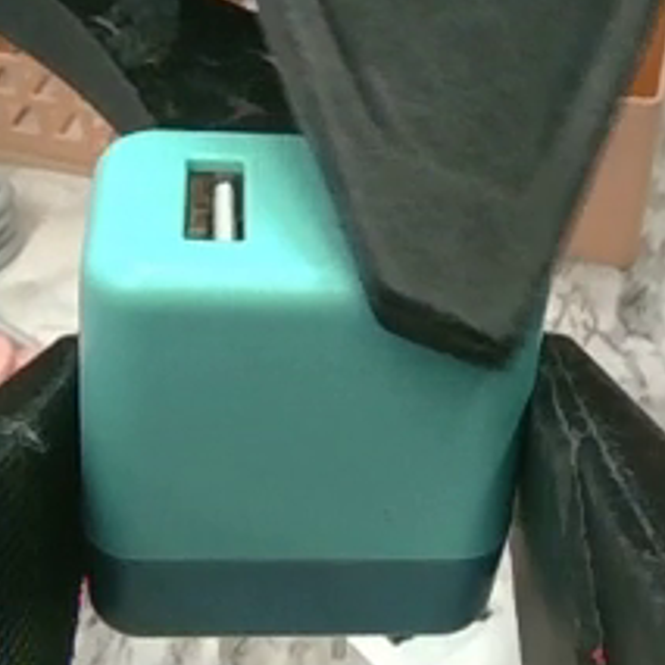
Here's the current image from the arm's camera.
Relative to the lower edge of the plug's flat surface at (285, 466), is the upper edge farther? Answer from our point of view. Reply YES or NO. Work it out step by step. Normal (right, down, forward): x=-0.01, y=0.61, z=-0.80
Result: NO
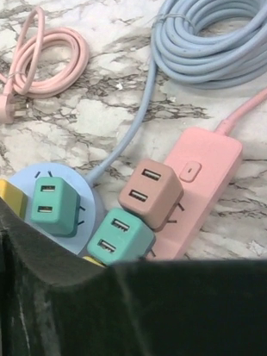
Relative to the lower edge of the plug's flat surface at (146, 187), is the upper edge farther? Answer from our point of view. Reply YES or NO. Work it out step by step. Normal (right, down, forward): x=-0.18, y=-0.37, z=-0.91
Result: YES
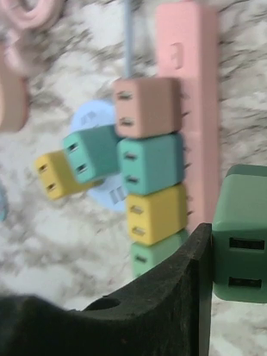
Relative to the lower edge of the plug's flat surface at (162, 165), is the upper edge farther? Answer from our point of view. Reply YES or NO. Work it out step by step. Normal (right, down, forward): x=0.62, y=0.18, z=-0.76
Result: NO
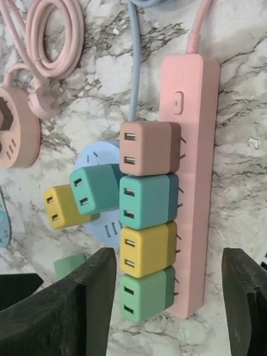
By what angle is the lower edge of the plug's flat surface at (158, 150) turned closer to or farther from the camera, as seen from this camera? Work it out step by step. Normal (right, down, forward): x=0.66, y=0.14, z=-0.74
Result: farther by 7°
